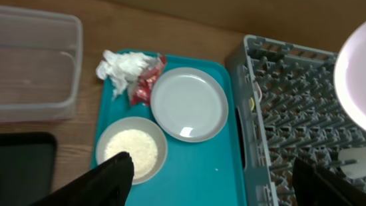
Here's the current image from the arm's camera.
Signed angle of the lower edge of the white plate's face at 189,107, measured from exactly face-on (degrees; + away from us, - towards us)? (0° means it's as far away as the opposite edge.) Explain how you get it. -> Normal (right, down, forward): [0.26, -0.37, -0.89]
Result: -21
